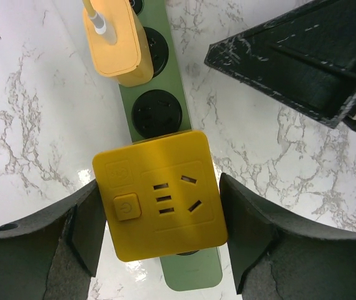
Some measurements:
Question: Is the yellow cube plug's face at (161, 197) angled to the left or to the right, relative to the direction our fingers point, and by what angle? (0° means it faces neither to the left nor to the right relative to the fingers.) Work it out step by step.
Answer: Normal (right, down, forward): x=0.00, y=0.09, z=-1.00
Fingers: x=-0.03, y=-0.77, z=0.64
Result: left by 3 degrees

